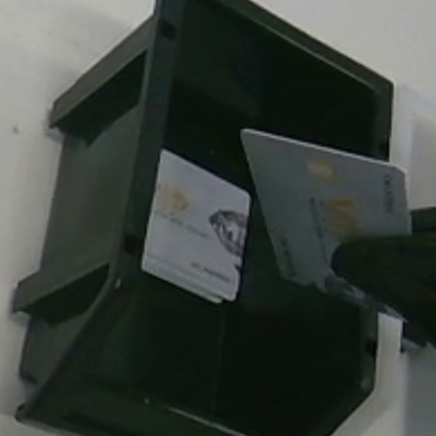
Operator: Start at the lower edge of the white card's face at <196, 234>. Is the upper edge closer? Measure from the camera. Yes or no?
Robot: no
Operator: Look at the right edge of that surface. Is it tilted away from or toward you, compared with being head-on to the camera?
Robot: away from me
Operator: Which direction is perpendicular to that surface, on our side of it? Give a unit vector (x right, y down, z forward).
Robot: [0.64, -0.30, -0.71]
